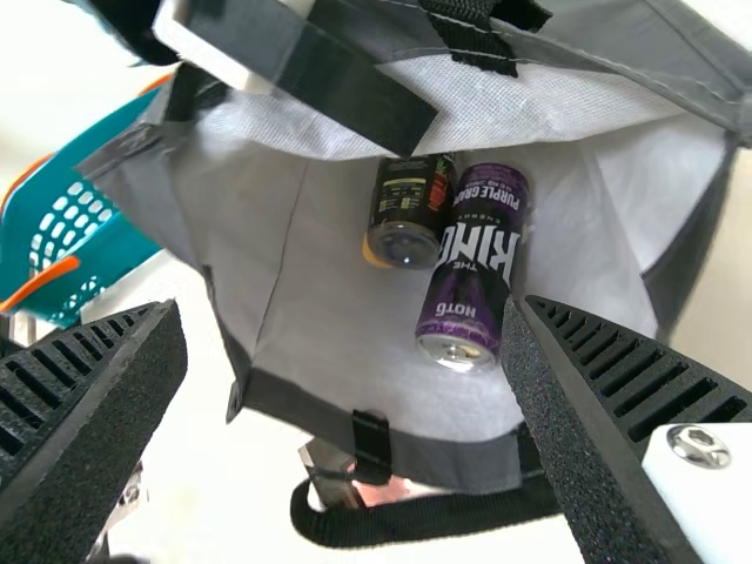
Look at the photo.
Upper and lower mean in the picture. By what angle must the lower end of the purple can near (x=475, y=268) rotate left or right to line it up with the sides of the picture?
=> Turn it right by 14 deg.
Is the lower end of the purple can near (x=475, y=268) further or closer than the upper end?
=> Closer.
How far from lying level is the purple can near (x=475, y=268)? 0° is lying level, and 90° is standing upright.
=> 2 deg.
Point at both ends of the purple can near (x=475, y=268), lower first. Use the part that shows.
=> (x=451, y=368) and (x=500, y=164)
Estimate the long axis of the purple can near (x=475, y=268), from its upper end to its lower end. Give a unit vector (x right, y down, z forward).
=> [-0.30, 0.83, -0.47]
